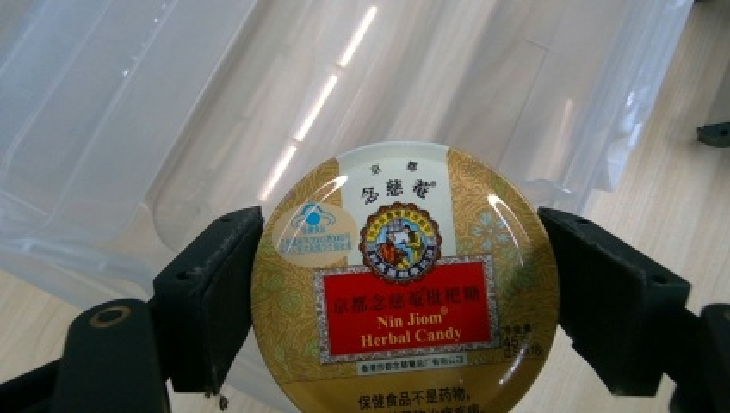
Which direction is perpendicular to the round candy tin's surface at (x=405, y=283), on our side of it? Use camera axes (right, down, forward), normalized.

[-0.02, -0.03, -1.00]

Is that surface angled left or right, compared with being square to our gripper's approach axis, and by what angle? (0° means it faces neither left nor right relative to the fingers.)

1° left.

